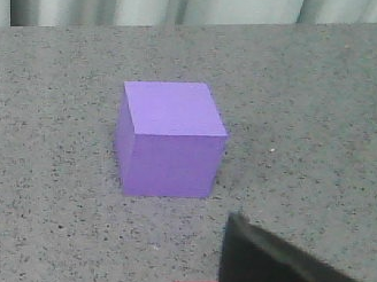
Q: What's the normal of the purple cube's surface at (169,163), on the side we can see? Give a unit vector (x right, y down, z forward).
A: x=0.19, y=0.65, z=-0.73
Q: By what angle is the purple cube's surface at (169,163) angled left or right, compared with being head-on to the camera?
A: Right by 13 degrees
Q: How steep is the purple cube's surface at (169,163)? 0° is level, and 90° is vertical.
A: 89 degrees
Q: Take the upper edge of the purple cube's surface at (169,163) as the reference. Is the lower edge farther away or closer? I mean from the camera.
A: Farther away
